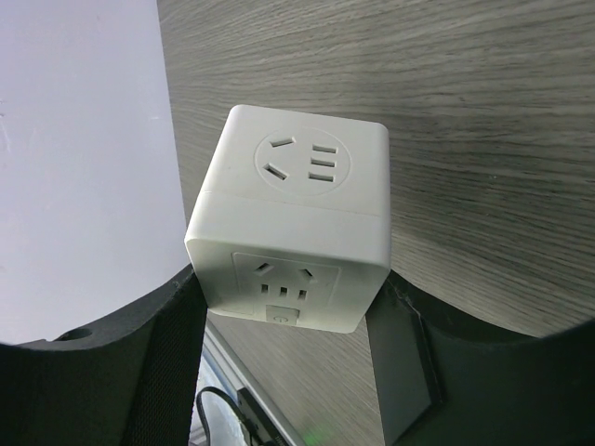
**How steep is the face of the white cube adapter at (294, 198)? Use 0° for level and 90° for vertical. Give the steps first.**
Normal (right, down, forward): [0.05, -0.55, -0.84]
Up: [-0.83, 0.21, -0.51]
Result: 74°

